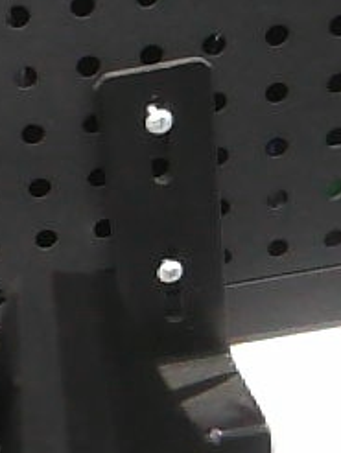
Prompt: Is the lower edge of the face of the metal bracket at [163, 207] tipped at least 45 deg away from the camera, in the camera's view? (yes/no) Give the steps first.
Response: Normal (right, down, forward): (0.26, 0.51, -0.82)
Result: no

